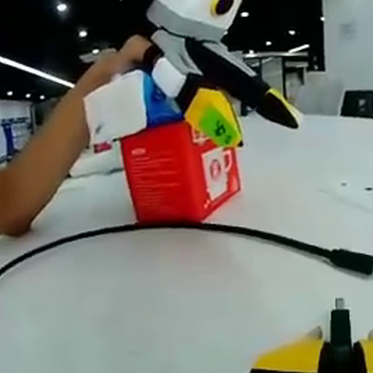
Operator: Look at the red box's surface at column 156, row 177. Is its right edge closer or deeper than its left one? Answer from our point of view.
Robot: Closer.
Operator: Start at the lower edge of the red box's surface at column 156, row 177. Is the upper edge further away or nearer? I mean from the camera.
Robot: Nearer.
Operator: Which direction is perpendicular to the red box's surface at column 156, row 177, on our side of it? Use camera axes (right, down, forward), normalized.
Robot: x=-0.51, y=0.31, z=-0.80
